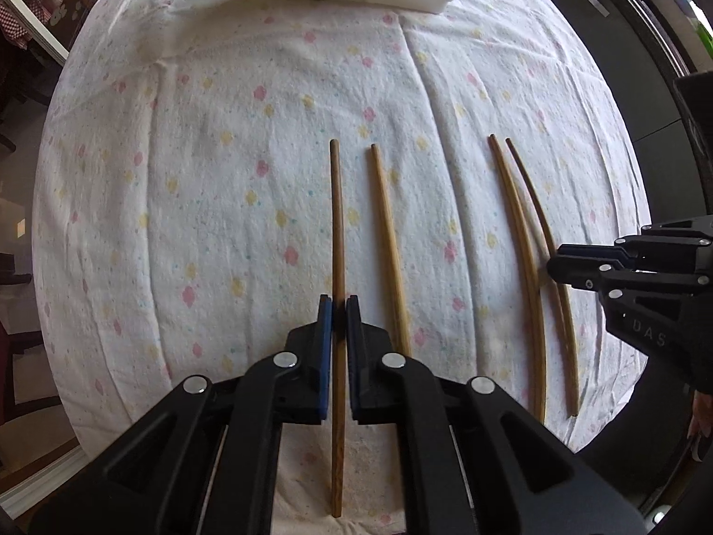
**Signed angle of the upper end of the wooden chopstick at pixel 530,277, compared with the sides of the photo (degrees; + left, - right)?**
9

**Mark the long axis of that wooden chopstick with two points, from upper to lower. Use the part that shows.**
490,135 and 537,424

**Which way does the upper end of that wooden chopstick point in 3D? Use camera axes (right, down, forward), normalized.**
(-0.23, -0.97, -0.02)

